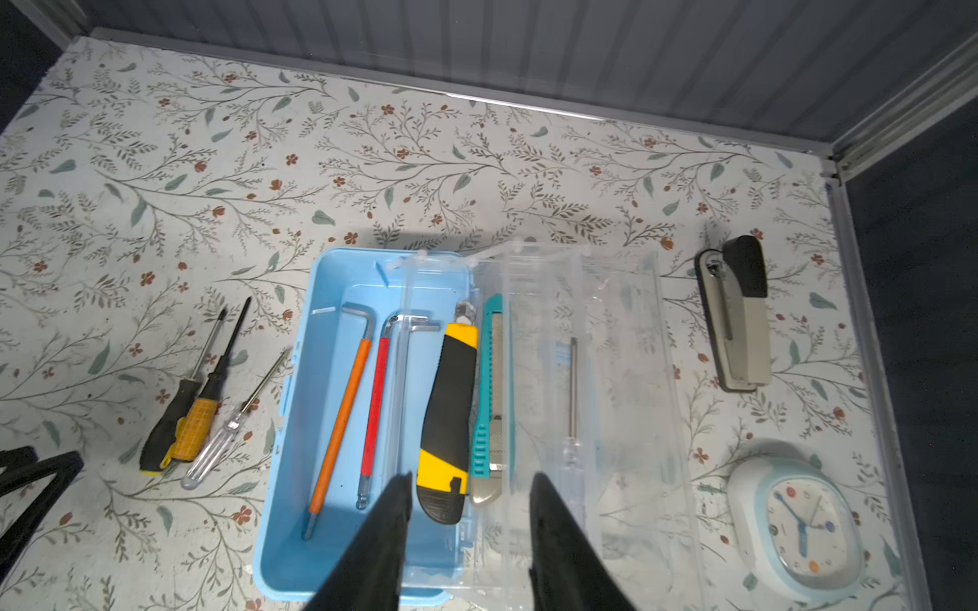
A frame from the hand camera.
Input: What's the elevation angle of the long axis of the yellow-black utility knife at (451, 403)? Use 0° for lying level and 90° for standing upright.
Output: 3°
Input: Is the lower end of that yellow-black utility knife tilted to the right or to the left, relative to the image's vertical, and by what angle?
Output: left by 8°
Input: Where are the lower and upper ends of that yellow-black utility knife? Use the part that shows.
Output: (435, 524) and (465, 301)
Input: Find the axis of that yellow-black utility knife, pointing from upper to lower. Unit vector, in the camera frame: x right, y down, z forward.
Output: x=-0.10, y=0.92, z=-0.38
